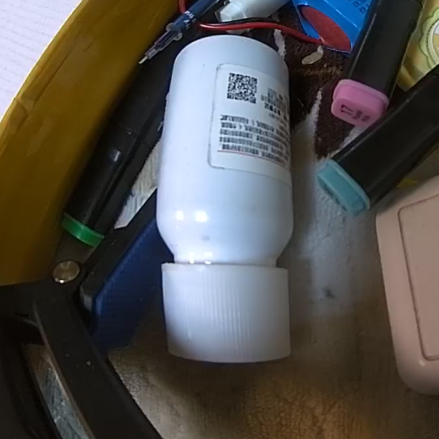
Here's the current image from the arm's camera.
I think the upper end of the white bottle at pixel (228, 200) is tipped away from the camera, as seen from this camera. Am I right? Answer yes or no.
yes
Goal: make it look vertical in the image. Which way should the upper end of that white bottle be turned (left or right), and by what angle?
turn it 1 degree left
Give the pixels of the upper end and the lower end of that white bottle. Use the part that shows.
(240, 36) and (232, 362)
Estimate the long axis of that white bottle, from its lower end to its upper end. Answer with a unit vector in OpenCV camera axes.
(0.05, -0.99, 0.11)
